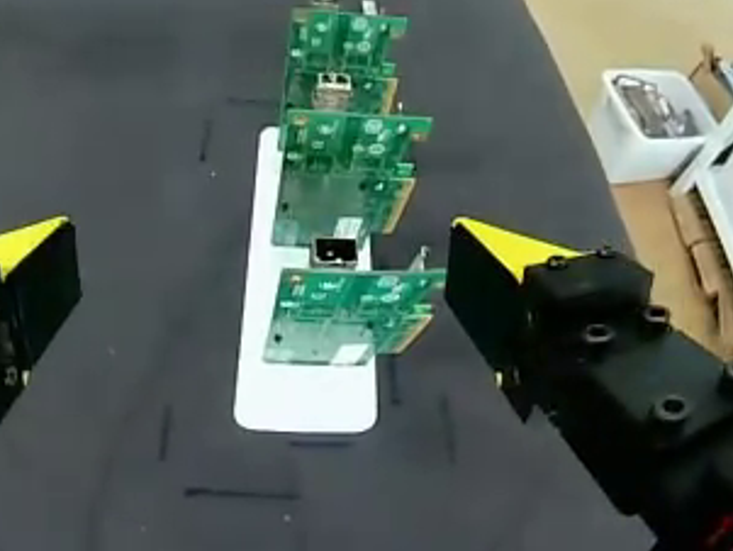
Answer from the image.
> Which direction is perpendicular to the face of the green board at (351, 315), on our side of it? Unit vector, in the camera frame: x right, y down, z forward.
(0.08, 0.89, -0.44)
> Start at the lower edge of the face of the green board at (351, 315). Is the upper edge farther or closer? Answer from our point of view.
Closer.
